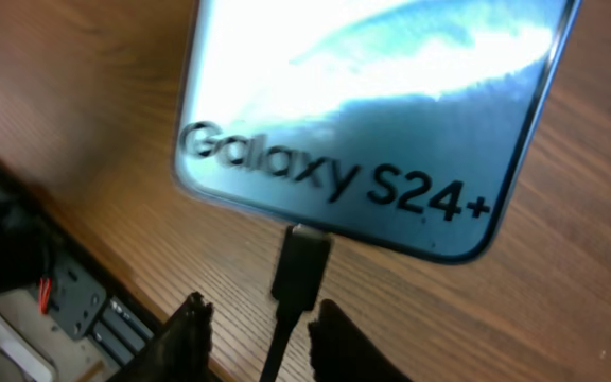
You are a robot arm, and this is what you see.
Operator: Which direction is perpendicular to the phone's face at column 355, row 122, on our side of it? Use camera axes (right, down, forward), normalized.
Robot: (-0.14, 0.18, -0.97)
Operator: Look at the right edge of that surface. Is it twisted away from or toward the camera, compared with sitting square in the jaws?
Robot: Toward
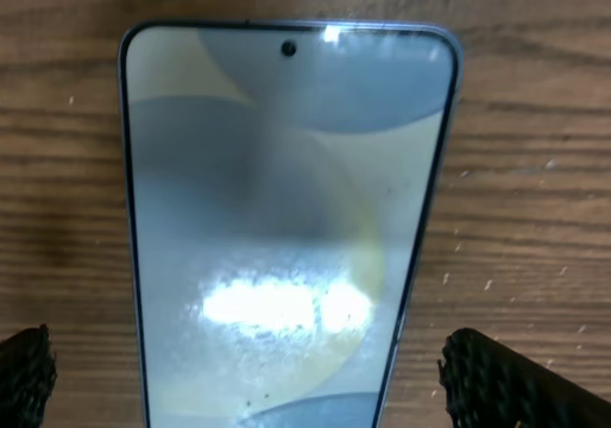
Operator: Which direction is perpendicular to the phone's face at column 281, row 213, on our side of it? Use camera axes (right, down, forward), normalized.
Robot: (0.14, 0.35, -0.93)
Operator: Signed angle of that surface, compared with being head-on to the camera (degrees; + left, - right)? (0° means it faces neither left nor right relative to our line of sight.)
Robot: -5
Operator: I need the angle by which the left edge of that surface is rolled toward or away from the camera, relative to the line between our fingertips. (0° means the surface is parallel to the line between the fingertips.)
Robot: Away by 1 degree
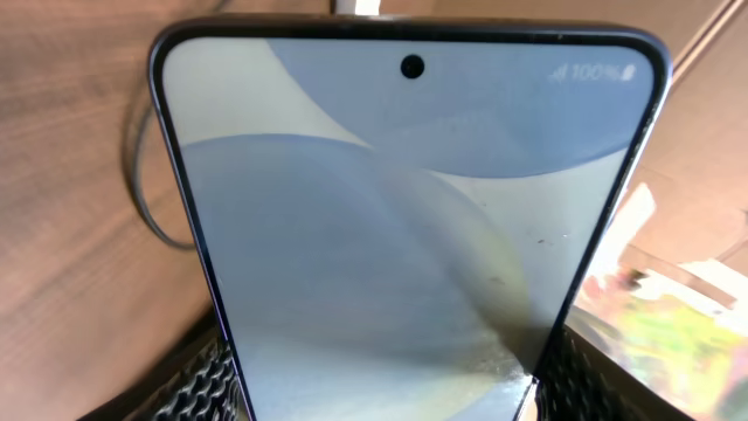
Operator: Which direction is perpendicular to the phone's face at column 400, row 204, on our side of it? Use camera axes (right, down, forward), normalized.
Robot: (-0.01, 0.53, -0.85)
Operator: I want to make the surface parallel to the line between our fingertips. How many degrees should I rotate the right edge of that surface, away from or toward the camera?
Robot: 0 degrees
